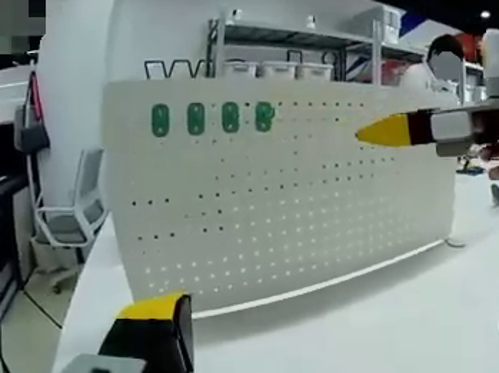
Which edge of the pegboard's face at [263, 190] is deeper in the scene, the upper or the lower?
the lower edge

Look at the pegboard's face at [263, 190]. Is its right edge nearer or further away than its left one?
further away

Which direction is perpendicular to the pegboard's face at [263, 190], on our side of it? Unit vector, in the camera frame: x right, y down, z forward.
[0.27, 0.21, -0.94]

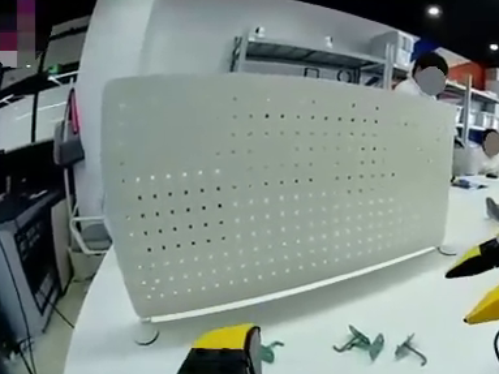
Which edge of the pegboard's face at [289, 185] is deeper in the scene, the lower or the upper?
the lower edge

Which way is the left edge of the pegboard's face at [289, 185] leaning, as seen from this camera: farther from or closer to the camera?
closer to the camera

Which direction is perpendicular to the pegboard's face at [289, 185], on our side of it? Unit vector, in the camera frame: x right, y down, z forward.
[0.19, 0.18, -0.96]

